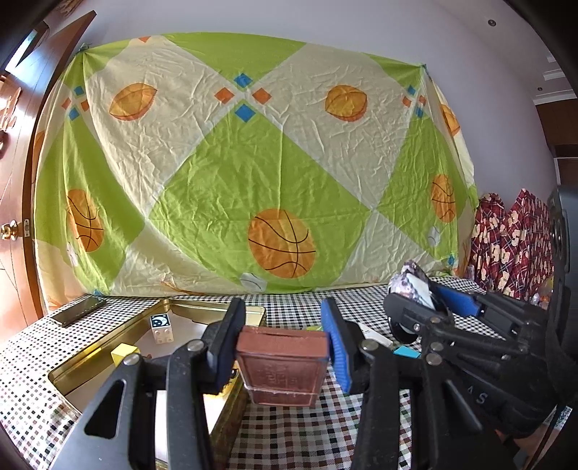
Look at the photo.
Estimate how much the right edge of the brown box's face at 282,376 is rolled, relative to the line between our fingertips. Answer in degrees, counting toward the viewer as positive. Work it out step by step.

Normal (right, down, forward): [-0.06, 0.34, -0.94]
Line between the fingertips: [1.00, 0.01, 0.04]
Result: 6

